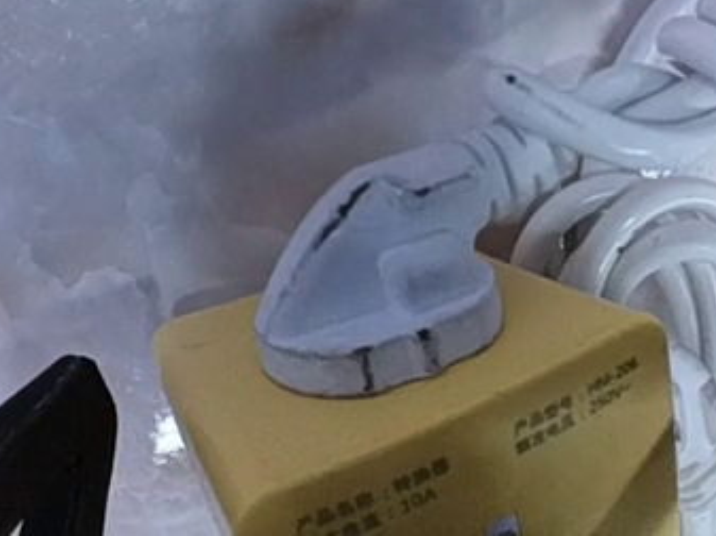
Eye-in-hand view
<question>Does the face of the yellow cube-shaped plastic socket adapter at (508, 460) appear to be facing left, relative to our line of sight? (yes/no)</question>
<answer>no</answer>
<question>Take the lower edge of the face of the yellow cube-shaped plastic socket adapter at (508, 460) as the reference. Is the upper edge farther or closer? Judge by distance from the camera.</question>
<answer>closer</answer>
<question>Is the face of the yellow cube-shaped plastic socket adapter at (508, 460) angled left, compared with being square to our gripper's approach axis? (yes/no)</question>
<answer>no</answer>
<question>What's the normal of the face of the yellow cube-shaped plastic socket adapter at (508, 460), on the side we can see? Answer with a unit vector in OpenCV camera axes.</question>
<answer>x=0.28, y=0.22, z=-0.94</answer>
